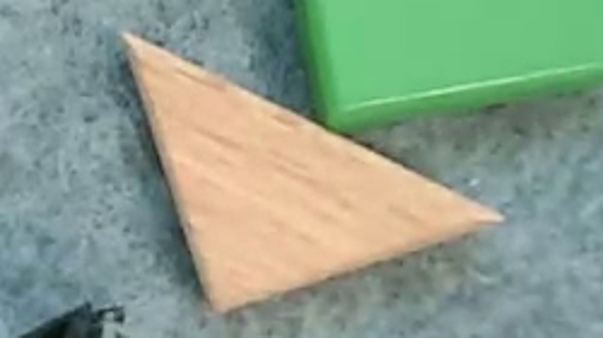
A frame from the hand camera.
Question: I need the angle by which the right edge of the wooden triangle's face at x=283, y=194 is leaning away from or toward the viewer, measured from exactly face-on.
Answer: 4° away

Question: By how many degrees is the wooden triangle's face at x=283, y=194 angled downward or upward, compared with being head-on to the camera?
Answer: 3° up

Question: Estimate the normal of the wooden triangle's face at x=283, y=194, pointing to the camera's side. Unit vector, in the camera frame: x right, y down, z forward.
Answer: [0.08, -0.07, -0.99]

